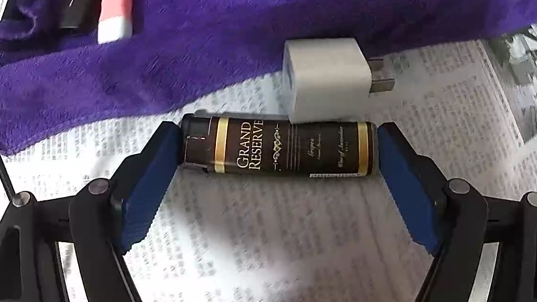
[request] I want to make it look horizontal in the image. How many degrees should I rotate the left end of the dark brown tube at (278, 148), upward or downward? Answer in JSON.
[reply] {"turn": "down", "degrees": 2}
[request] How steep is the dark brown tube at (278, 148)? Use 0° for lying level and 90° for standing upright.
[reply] 1°
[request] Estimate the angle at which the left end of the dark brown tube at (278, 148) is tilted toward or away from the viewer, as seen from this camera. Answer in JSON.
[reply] {"direction": "none", "degrees": 0}
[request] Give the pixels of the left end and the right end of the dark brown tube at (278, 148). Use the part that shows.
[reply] (179, 140) and (376, 149)
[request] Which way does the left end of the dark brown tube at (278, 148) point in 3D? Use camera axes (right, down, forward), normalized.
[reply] (-1.00, -0.05, 0.04)
